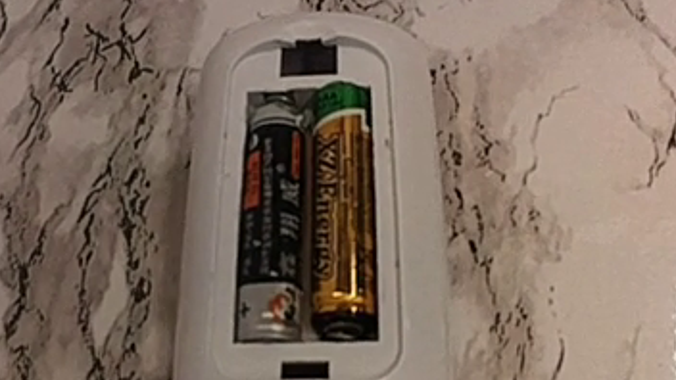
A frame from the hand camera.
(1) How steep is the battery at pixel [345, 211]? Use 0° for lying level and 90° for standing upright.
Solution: 1°
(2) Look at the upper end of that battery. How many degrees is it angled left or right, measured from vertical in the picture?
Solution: 0°
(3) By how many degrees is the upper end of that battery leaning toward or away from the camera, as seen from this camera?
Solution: 27° away from the camera
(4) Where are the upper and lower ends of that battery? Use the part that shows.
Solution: [344, 81] and [344, 340]
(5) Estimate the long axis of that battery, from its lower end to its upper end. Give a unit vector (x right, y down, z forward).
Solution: (0.01, -0.88, 0.47)
